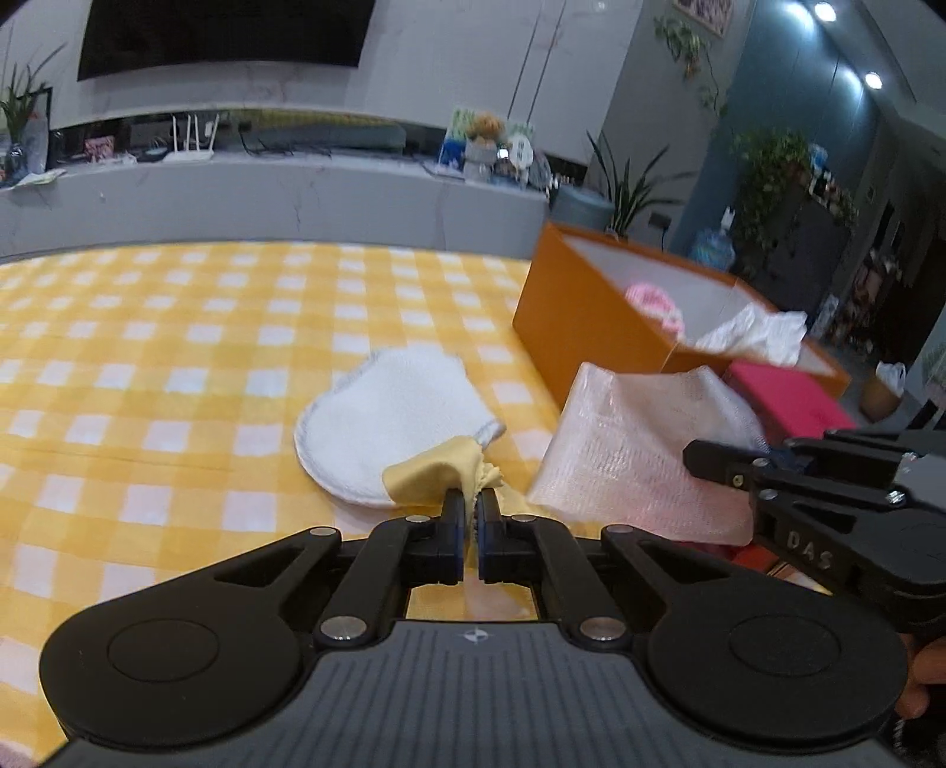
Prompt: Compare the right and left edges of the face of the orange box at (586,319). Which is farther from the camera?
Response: the left edge

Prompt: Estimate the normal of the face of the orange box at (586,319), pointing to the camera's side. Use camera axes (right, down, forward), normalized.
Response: [-0.94, -0.03, -0.33]

